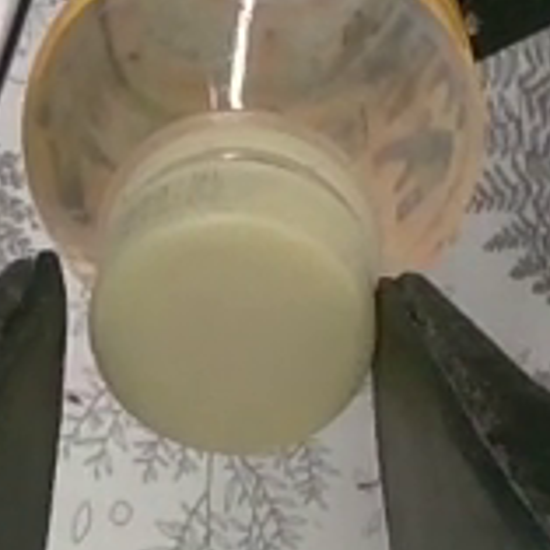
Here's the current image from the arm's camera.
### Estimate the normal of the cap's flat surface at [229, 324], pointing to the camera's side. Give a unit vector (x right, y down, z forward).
x=-0.01, y=0.44, z=-0.90

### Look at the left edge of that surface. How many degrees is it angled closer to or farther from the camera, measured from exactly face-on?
2 degrees farther from the camera

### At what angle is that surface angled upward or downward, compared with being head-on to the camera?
28 degrees downward

